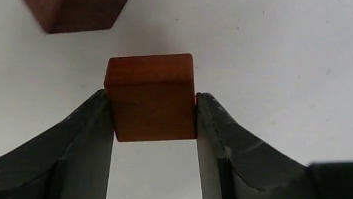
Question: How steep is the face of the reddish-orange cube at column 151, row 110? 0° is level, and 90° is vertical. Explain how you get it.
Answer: Normal (right, down, forward): (-0.08, 0.65, -0.76)
Up: (-0.02, 0.67, -0.74)
Result: 4 degrees

